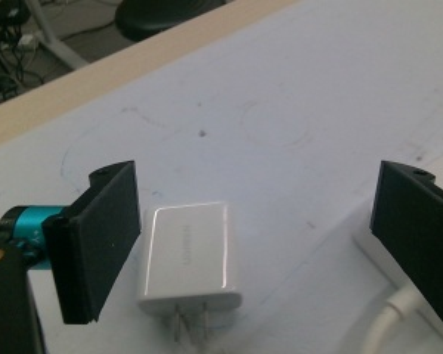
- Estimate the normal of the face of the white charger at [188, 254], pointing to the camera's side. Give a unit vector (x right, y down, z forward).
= [-0.02, -0.60, -0.80]
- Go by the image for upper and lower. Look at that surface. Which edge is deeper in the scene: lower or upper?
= Upper.
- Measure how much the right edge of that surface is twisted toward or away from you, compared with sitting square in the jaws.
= 0°.
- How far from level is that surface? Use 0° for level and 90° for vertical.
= 1°.
